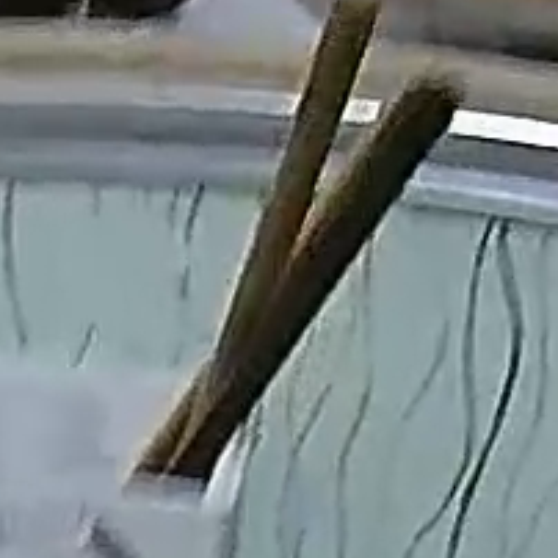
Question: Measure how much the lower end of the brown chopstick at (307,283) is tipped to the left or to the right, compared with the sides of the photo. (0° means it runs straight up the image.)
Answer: to the left by 34°

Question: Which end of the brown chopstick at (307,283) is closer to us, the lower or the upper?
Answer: the upper end

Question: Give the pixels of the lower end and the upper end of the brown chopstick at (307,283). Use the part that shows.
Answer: (170,493) and (445,80)

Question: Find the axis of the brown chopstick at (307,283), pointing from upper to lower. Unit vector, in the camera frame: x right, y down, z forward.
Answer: x=-0.49, y=0.79, z=0.38

